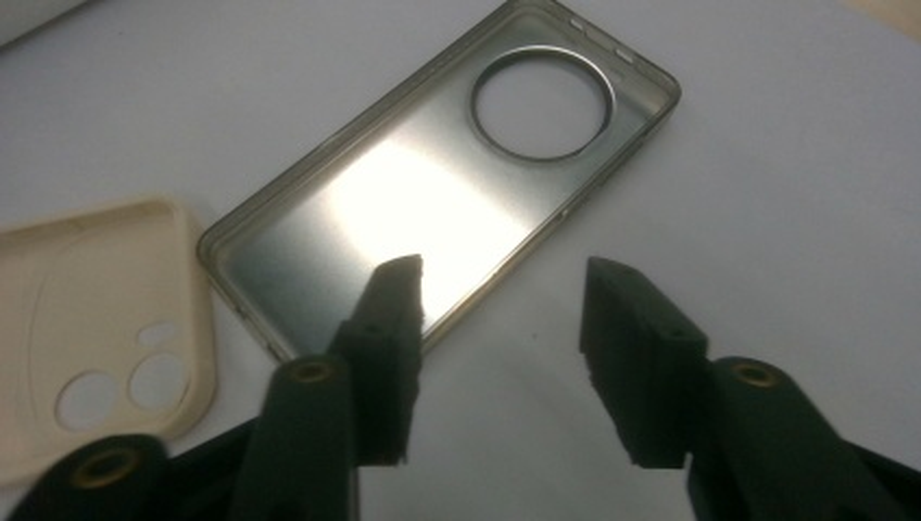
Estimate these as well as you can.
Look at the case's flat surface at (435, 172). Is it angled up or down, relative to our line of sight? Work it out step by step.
Normal (right, down, forward): (0.00, -0.38, -0.93)
Result: Up.
